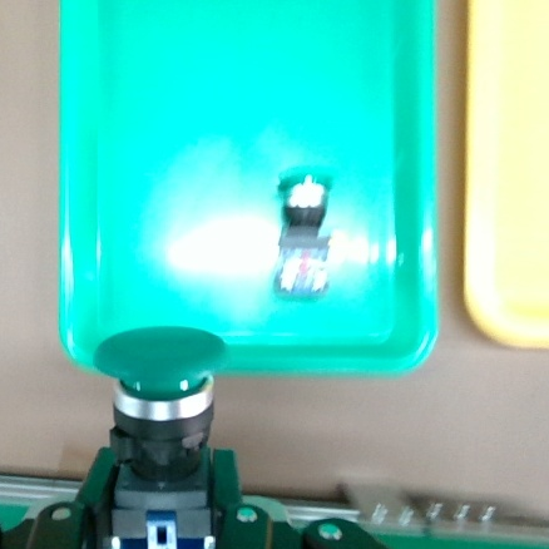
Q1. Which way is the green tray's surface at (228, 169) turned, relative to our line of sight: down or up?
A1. up

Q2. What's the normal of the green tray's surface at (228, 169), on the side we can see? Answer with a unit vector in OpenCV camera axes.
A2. x=0.03, y=-0.07, z=-1.00

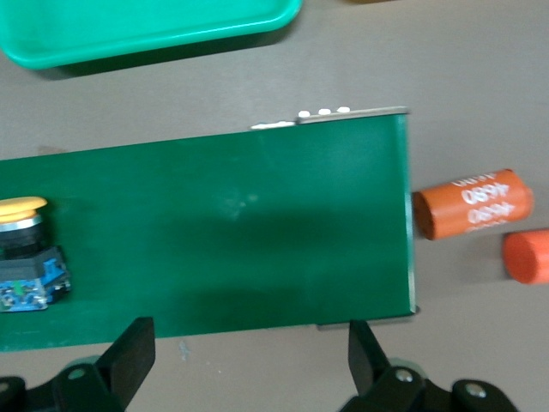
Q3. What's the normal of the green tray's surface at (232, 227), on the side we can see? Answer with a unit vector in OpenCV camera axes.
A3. x=-0.02, y=0.13, z=-0.99

